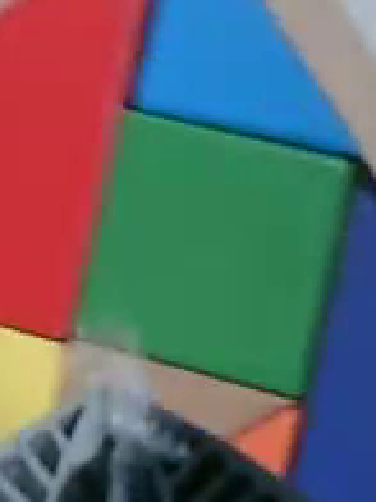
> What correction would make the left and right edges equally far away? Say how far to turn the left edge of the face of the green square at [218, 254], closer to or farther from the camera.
turn it closer to the camera by 10 degrees
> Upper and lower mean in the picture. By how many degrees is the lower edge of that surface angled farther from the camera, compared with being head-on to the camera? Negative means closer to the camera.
-4
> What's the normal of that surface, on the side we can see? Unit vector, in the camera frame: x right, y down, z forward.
[-0.20, -0.07, -0.98]
